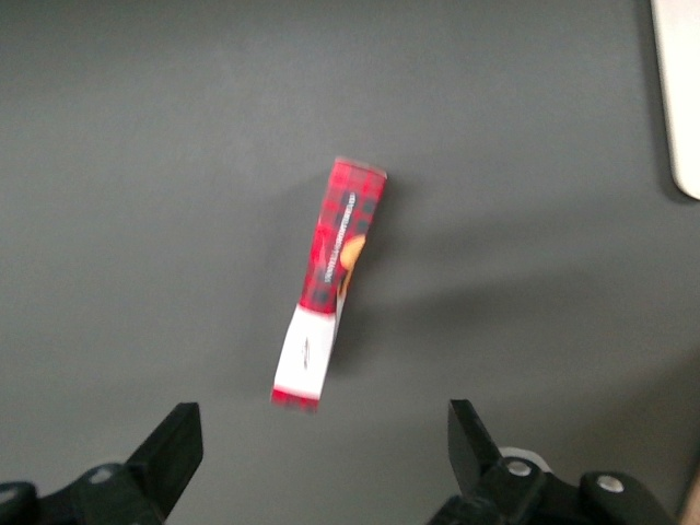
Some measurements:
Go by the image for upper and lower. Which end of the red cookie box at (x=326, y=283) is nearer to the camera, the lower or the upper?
Upper

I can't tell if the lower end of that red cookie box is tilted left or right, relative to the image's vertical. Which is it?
Left

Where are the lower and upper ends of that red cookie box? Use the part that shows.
(x=291, y=406) and (x=361, y=164)

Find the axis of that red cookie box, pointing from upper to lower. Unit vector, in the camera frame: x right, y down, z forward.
x=-0.28, y=0.93, z=0.25

